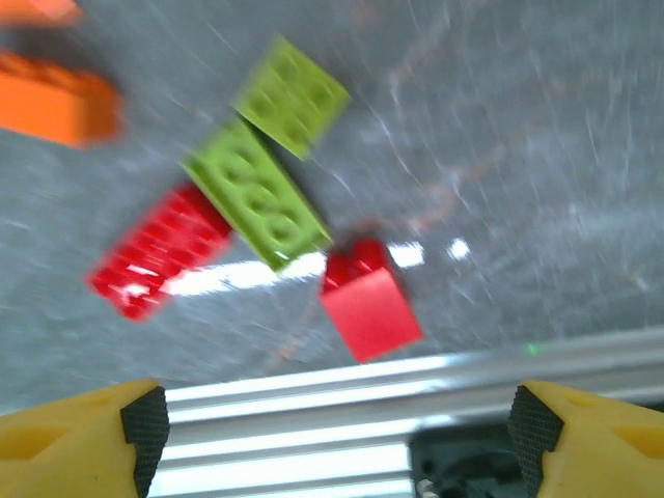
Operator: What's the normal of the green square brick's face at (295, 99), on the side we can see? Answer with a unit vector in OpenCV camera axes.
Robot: [-0.05, 0.35, -0.94]
